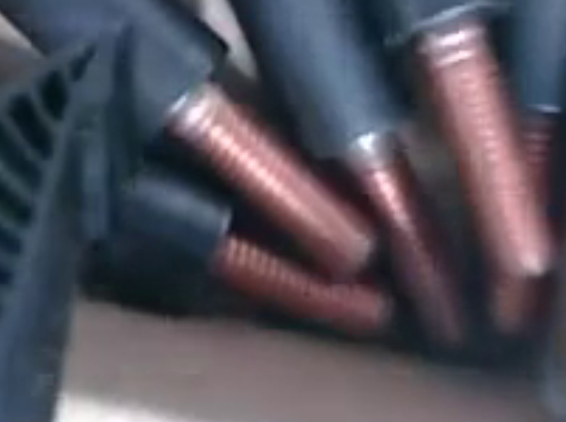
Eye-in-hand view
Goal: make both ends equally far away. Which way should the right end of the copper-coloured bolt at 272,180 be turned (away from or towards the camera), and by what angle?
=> turn it 12 deg towards the camera
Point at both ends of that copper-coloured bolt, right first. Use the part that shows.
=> 366,264 and 182,100
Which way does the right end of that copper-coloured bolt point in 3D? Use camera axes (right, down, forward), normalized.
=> (0.74, 0.63, 0.23)
